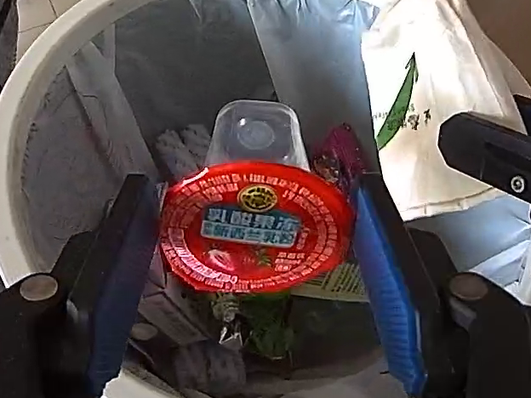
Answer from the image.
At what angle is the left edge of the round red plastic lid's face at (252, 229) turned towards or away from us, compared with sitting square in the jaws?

Away by 1 degree

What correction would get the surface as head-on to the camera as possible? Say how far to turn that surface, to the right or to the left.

Turn it right by 2 degrees

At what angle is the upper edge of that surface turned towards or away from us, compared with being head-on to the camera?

Towards by 43 degrees

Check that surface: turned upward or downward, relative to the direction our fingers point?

Down

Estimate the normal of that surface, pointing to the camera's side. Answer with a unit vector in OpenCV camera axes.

(0.00, 0.64, -0.77)

